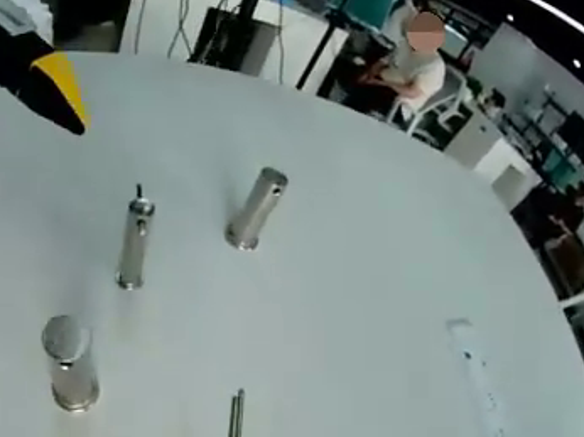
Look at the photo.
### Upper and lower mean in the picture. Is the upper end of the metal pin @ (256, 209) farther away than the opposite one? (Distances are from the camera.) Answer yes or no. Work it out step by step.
Ends: upper (278, 171); lower (235, 247)
Axis, lower to upper (right, down, forward): x=0.46, y=-0.69, z=-0.56
Result: No

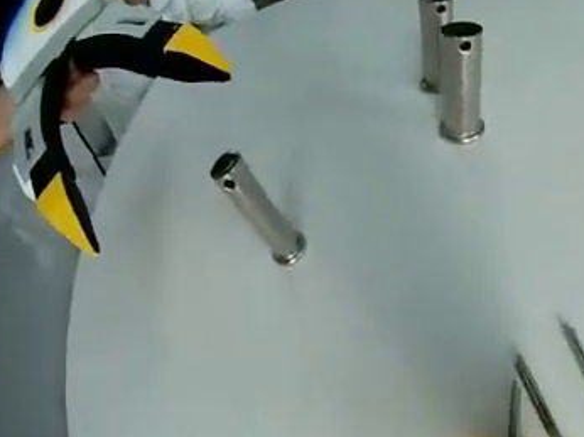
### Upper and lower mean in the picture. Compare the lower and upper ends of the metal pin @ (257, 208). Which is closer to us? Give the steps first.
Ends: lower (298, 258); upper (219, 157)
Axis, upper to lower (right, down, forward): x=0.43, y=0.56, z=0.71
Result: Upper

